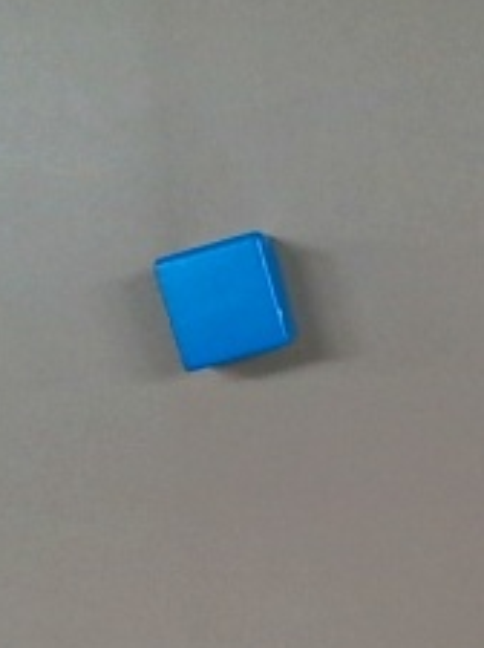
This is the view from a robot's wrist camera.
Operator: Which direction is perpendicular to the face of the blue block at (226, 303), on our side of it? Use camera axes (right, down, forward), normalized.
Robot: (-0.17, 0.07, -0.98)
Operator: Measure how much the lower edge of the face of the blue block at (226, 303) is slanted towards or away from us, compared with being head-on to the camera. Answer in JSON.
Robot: {"direction": "away", "degrees": 3}
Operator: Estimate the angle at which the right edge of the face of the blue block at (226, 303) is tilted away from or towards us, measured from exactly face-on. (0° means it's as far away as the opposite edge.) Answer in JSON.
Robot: {"direction": "towards", "degrees": 11}
